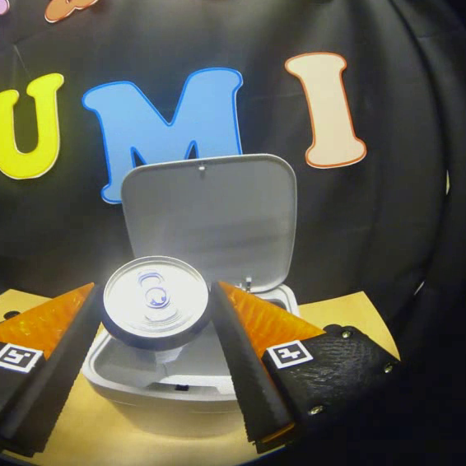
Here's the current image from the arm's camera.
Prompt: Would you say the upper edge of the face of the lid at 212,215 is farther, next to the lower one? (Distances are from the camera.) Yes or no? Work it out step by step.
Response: Normal (right, down, forward): [0.03, 0.45, -0.89]
Result: no

